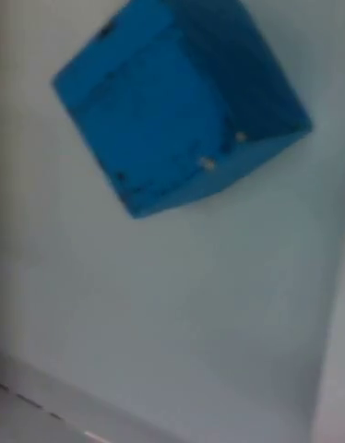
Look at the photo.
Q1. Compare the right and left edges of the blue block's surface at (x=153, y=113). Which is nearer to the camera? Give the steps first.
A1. Normal (right, down, forward): [-0.63, 0.19, -0.75]
Result: right

